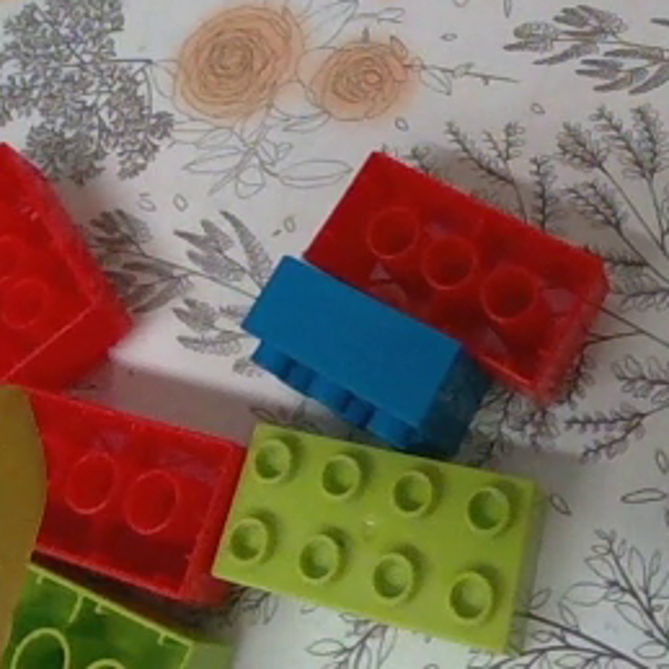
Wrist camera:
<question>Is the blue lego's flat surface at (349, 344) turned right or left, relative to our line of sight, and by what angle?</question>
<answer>18° left.</answer>
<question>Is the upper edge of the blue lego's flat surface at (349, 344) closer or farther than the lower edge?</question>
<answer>Farther.</answer>
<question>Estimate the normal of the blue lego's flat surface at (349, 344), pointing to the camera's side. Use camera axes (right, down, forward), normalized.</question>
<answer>[-0.32, -0.28, -0.91]</answer>
